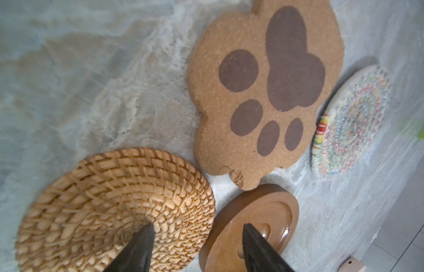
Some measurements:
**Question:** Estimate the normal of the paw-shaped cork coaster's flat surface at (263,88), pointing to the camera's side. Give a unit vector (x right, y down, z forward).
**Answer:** (0.45, 0.29, -0.84)

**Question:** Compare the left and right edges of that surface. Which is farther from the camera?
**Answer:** right

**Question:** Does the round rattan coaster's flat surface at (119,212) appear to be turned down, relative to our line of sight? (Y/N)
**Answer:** Y

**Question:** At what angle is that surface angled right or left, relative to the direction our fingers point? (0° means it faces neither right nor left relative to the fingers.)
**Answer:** right by 22 degrees

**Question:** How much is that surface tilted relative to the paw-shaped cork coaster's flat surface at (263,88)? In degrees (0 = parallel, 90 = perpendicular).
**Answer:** 1 degree

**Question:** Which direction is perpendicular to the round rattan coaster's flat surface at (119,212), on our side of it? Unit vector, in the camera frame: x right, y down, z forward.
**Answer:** (0.43, 0.30, -0.85)

